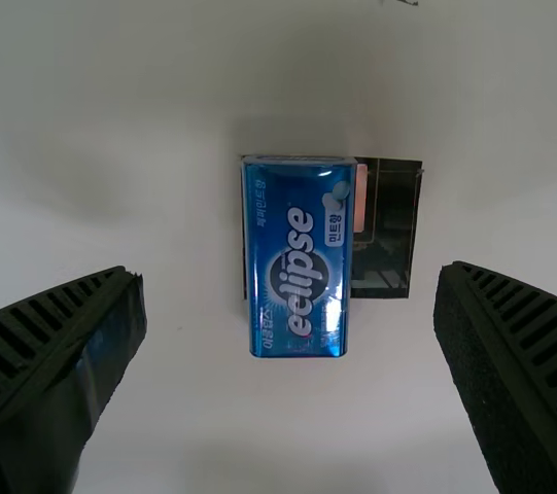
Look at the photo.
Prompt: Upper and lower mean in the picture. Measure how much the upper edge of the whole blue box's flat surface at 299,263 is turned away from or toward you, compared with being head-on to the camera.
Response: Toward by 21 degrees.

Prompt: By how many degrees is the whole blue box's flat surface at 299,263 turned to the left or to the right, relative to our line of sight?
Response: Left by 1 degree.

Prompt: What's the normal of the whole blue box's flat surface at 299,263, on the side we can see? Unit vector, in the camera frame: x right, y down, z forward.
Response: x=-0.06, y=0.32, z=-0.94

